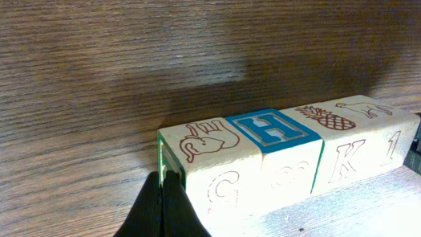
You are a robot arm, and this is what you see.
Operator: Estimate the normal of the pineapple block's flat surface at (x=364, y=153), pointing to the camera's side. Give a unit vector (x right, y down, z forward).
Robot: [0.48, 0.42, -0.77]
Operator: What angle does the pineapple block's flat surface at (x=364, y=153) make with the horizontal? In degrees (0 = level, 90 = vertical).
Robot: 0°
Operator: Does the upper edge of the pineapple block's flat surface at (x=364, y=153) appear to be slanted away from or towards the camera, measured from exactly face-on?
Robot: towards
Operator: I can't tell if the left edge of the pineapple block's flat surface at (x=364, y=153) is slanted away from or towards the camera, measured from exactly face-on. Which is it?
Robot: towards
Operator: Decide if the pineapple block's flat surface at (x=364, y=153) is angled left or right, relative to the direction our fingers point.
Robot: right
